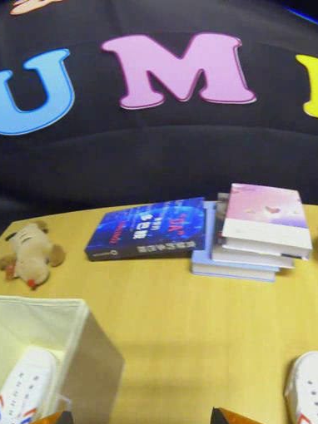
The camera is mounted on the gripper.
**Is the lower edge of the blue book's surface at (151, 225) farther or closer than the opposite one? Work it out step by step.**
Normal (right, down, forward): [-0.28, -0.84, -0.45]
Result: Closer.

